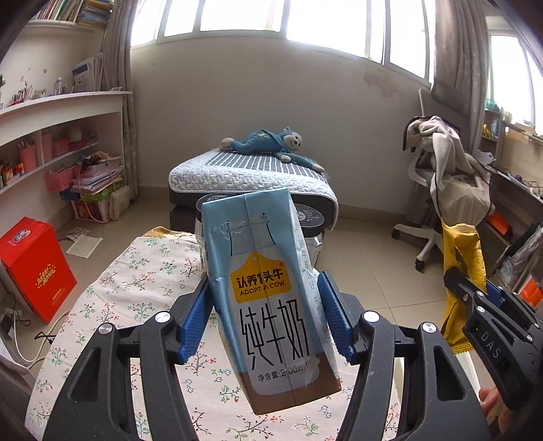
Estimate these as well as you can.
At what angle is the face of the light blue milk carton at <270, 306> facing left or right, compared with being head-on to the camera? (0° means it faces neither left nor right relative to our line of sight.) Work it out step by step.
Normal (right, down, forward): [0.06, -0.36, -0.93]
Result: right by 3 degrees
